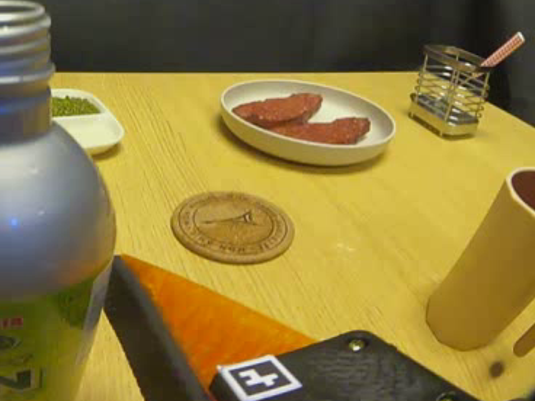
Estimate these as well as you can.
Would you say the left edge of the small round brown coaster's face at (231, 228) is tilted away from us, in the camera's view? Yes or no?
no
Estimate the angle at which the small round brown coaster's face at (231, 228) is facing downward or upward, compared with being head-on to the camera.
up by 49 degrees
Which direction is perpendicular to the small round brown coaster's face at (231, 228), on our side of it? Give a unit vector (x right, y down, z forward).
[0.20, -0.79, -0.58]
